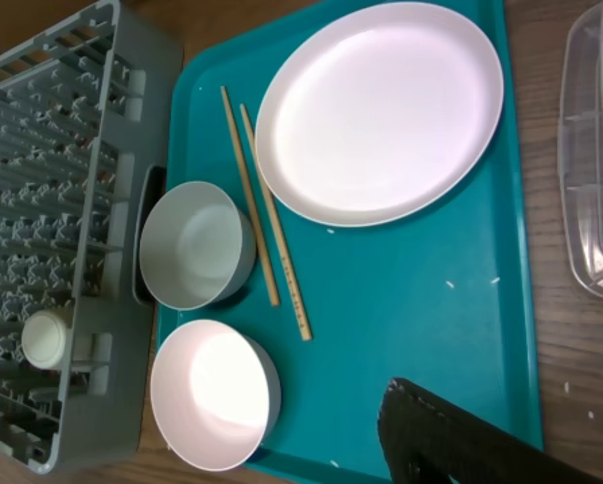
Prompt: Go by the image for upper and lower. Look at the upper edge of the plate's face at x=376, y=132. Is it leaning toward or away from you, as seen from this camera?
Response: Away

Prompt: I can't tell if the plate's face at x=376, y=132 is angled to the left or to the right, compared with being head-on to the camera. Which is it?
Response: Left

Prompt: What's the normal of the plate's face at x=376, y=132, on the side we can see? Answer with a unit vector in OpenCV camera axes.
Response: x=-0.39, y=-0.17, z=-0.91

